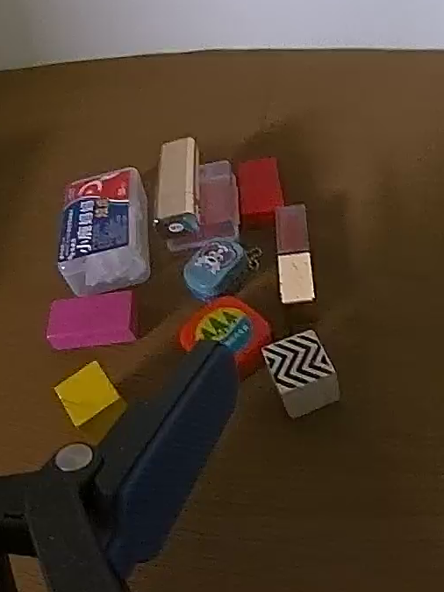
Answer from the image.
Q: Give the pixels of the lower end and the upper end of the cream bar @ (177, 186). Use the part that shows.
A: (176, 235) and (179, 136)
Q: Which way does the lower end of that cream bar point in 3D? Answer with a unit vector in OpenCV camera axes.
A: (0.07, 0.83, -0.56)
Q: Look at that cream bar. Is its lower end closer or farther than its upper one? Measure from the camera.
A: closer
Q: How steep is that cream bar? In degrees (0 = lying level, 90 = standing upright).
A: 6 deg
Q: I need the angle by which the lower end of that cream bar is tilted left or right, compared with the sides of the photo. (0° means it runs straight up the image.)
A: 1 deg left
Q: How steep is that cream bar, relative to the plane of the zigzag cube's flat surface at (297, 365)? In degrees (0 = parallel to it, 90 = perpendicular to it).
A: 2 deg
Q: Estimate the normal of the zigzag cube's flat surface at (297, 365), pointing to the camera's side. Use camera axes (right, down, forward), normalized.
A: (-0.22, -0.56, -0.80)
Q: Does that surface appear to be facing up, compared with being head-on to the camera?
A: yes
